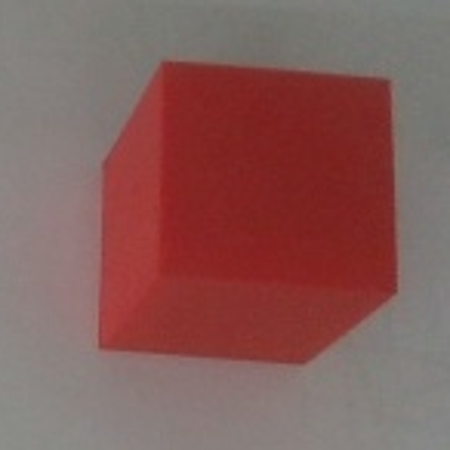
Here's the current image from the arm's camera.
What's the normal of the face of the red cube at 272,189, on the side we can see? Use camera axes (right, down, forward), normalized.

x=0.27, y=-0.38, z=-0.89

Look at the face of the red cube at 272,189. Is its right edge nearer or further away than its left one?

further away

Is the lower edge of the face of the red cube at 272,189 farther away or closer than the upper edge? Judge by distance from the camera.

closer

